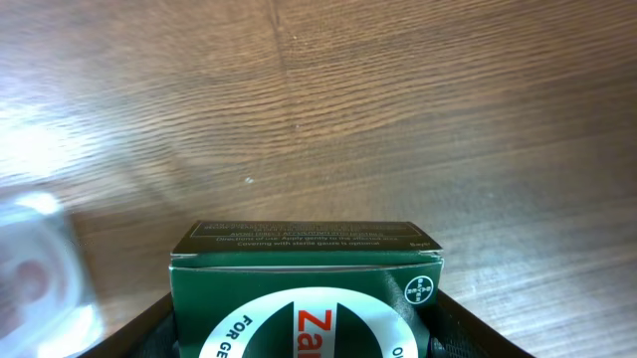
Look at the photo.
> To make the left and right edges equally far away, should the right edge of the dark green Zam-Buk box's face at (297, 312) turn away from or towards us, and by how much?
Turn it towards us by 1°
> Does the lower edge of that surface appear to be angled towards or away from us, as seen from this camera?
Away from us
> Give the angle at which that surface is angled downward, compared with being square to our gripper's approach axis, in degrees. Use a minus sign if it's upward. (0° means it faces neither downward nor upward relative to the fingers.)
-10
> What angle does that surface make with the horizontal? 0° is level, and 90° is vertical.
8°
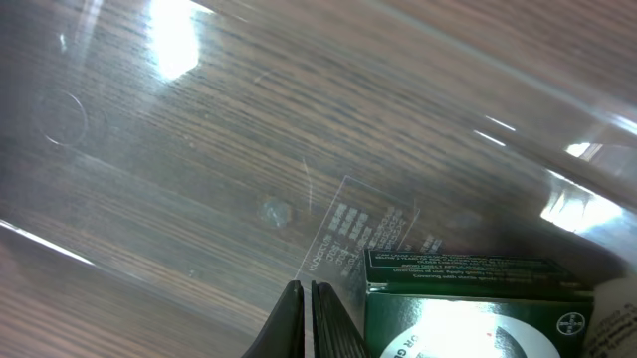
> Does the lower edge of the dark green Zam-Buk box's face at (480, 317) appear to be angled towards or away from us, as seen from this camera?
Away from us
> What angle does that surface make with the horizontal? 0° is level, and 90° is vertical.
1°
